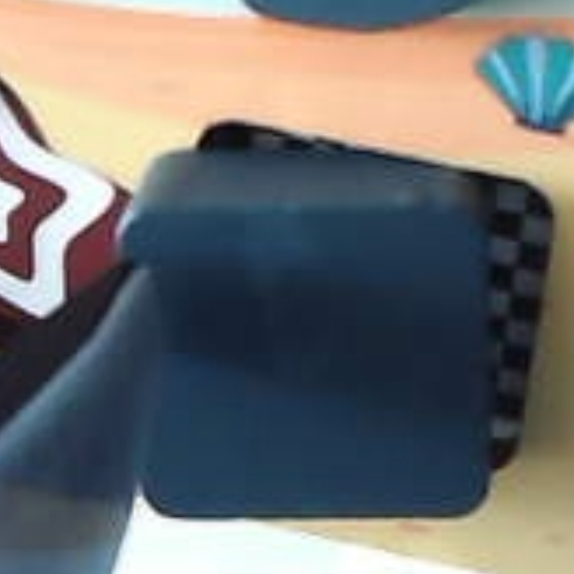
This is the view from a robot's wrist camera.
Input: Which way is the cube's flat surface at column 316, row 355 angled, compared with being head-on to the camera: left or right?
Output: Left
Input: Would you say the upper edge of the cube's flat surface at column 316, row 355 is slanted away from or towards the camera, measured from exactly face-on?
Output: Towards
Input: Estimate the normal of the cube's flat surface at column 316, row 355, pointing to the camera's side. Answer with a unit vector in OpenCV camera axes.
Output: x=-0.15, y=0.46, z=-0.88
